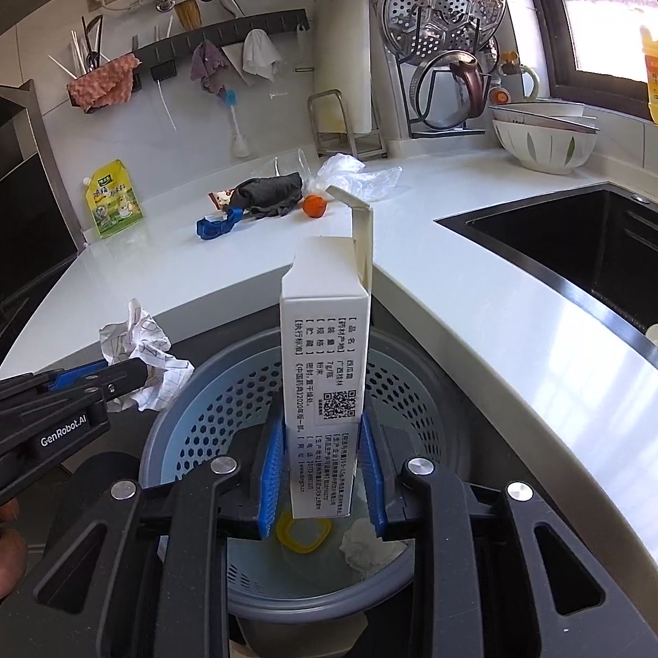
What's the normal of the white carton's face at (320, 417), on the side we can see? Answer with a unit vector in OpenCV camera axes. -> [0.09, 0.47, -0.88]
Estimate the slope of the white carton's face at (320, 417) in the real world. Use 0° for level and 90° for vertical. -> 81°.
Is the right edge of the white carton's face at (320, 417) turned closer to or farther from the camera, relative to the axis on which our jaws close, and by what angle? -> 4° farther.
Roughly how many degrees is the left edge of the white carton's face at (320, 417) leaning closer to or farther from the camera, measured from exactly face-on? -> 5° closer.
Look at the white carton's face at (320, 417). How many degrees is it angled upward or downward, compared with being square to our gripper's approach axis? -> 13° down.
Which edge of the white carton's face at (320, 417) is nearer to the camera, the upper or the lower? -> Upper.
